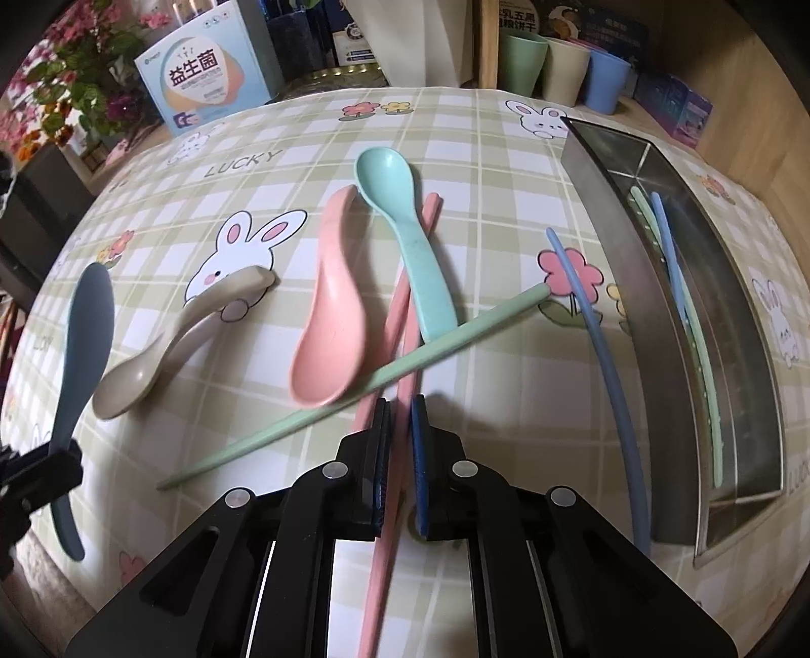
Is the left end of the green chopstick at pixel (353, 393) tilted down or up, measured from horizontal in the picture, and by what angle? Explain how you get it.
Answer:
Ends: left (156, 487); right (548, 287)
Result: 27 deg down
